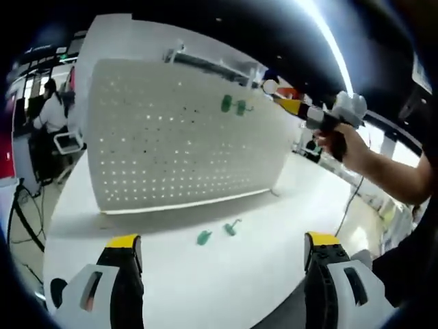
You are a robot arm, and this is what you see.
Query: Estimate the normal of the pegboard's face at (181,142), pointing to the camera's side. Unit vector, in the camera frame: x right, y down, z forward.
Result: x=0.51, y=0.45, z=-0.74
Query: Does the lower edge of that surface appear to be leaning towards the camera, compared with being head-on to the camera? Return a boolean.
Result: false
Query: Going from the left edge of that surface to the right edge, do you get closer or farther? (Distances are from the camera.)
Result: farther
